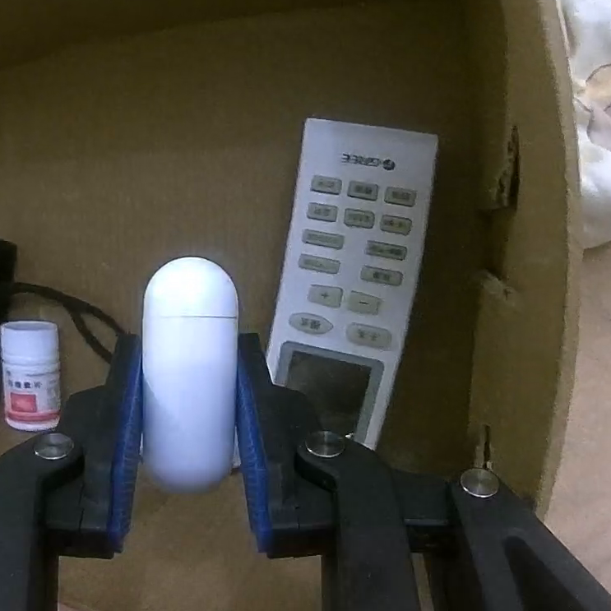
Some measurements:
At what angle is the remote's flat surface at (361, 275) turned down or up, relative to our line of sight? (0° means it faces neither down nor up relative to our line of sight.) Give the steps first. Normal (right, down, forward): x=-0.22, y=0.15, z=-0.96
Result: 6° down.
